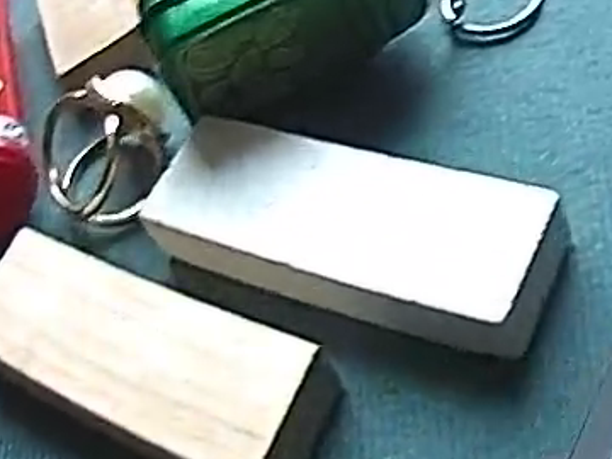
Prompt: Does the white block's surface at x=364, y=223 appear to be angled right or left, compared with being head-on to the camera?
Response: left

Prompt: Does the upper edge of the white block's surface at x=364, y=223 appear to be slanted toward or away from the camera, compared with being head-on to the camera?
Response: away

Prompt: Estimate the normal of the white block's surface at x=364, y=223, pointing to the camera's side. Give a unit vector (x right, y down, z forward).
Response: x=-0.37, y=-0.56, z=-0.74

